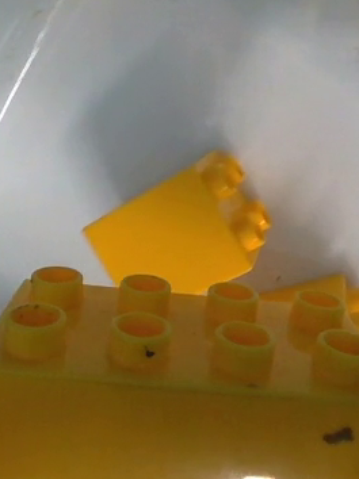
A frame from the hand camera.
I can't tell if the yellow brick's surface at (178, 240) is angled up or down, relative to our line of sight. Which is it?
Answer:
Down.
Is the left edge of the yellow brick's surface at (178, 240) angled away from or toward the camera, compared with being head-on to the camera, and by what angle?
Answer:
16° away.
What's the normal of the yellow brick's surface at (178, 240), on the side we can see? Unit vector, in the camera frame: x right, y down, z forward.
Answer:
(-0.26, 0.29, -0.92)
